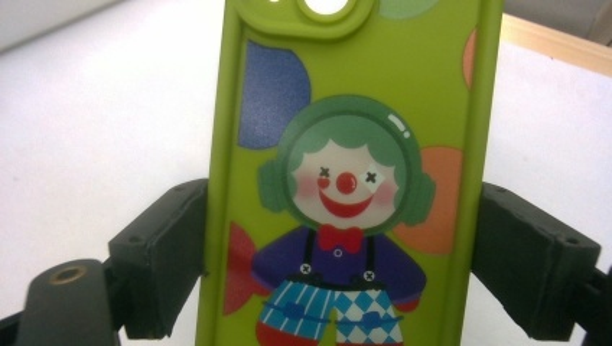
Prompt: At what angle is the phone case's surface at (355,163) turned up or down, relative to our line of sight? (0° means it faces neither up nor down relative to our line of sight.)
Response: 0°.

